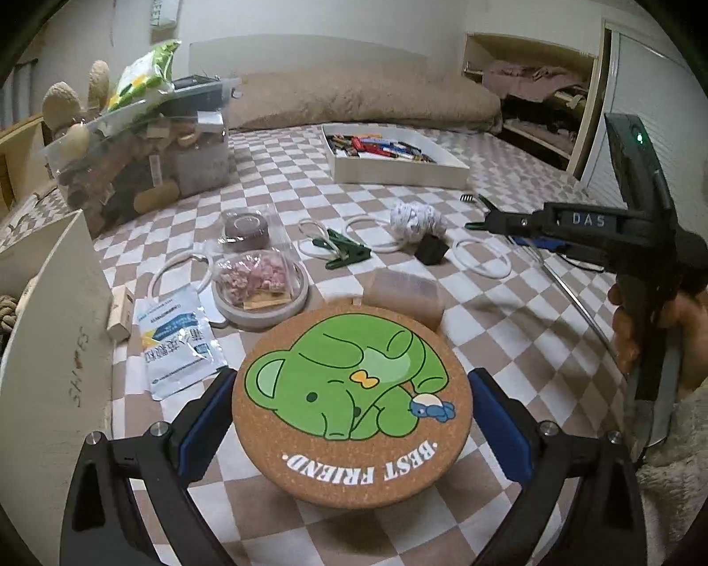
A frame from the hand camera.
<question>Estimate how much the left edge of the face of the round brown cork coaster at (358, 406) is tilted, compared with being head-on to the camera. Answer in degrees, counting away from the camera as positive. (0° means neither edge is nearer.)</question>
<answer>-3</answer>
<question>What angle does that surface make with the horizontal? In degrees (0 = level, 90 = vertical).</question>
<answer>6°.</answer>
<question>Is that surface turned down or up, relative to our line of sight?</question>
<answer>Up.</answer>
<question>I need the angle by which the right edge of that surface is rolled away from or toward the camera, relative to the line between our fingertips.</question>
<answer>1° away.</answer>
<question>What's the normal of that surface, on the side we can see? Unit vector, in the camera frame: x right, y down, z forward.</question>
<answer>[0.04, -0.81, -0.58]</answer>
